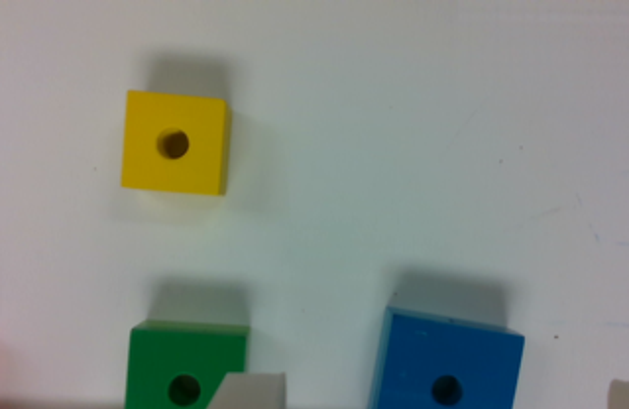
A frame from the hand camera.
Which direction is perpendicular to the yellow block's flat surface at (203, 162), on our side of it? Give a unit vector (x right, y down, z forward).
(0.01, 0.00, -1.00)
